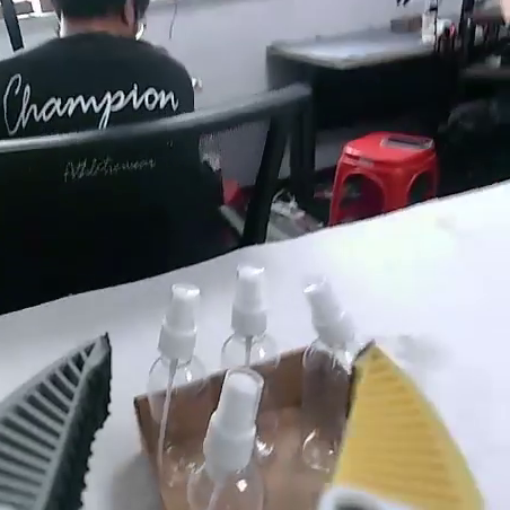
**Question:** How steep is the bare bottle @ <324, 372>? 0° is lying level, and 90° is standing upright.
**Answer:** 80 degrees

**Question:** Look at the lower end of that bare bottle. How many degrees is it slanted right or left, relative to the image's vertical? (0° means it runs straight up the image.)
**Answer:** left by 7 degrees

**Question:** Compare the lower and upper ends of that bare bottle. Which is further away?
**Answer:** lower

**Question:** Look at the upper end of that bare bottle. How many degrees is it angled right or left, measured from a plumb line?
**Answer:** right by 3 degrees

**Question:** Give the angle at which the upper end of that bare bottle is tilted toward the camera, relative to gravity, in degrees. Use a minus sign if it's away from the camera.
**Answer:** 9

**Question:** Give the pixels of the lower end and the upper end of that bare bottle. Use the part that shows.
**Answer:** <312, 468> and <335, 281>

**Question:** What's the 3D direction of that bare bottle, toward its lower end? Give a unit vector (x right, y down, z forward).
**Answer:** (0.00, 0.78, 0.63)

